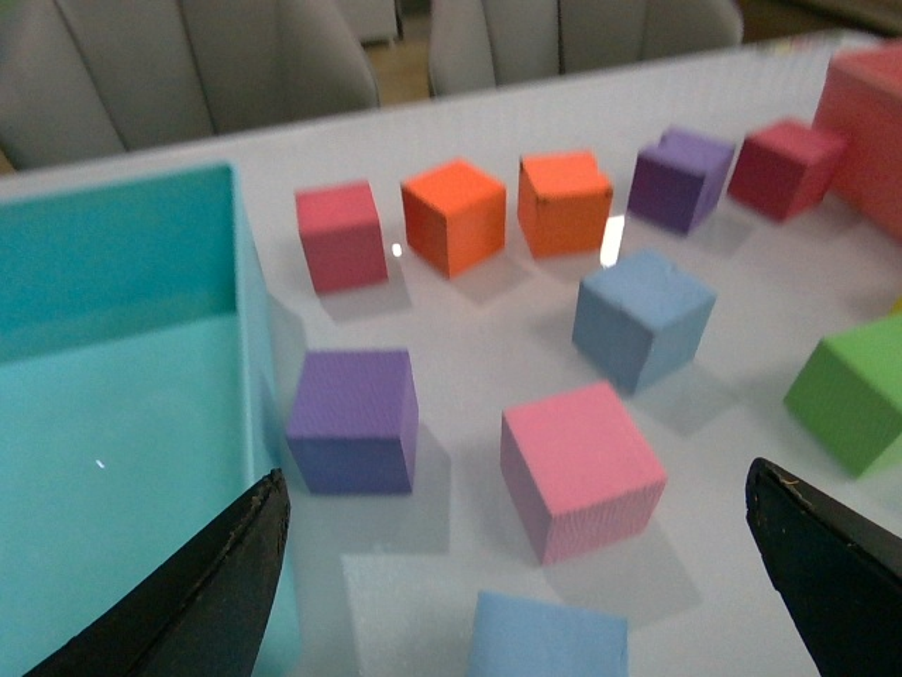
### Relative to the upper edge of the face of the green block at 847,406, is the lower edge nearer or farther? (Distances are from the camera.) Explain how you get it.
Normal (right, down, forward): (-0.92, 0.32, -0.24)
Result: Farther.

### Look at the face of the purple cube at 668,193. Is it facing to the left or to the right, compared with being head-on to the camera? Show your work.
Normal (right, down, forward): (-0.65, 0.56, -0.51)
Result: To the left.

